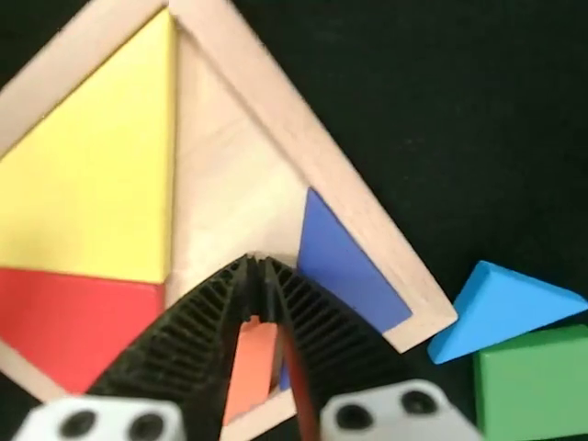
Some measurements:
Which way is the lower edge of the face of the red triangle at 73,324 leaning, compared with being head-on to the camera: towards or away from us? away
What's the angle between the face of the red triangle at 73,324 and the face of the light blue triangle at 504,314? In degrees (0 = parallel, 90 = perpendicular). 1°
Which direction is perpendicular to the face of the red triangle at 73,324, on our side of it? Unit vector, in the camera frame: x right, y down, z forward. x=0.01, y=0.40, z=-0.92
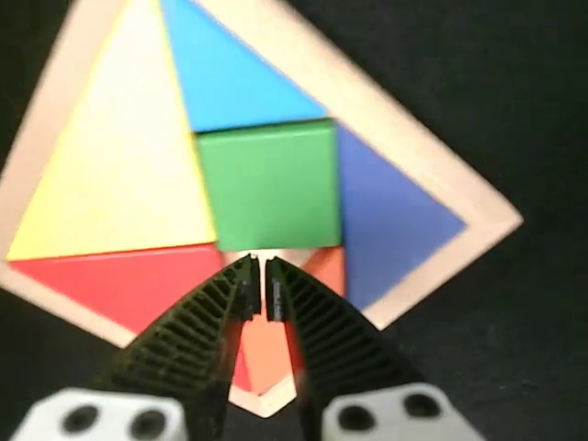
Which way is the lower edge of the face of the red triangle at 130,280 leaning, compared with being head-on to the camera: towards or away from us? away
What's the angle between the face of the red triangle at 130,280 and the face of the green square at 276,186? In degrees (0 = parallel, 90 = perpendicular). 2°
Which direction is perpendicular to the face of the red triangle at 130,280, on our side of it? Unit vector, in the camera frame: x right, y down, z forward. x=-0.06, y=0.52, z=-0.85
